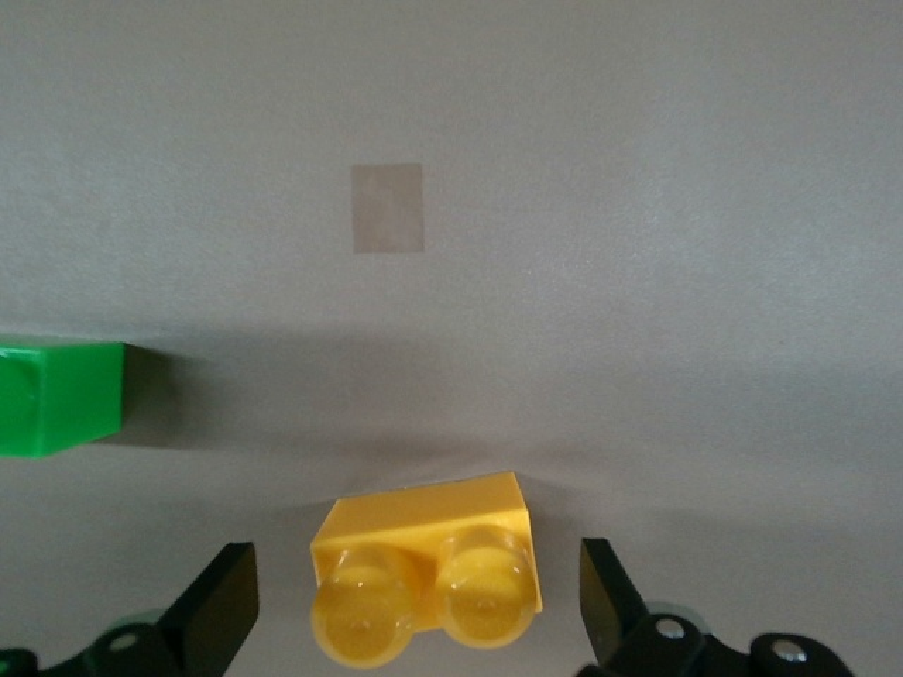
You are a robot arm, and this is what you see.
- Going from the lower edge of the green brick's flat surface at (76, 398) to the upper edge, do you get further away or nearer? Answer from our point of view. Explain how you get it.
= Normal (right, down, forward): [1.00, 0.08, -0.02]
Result: Nearer.
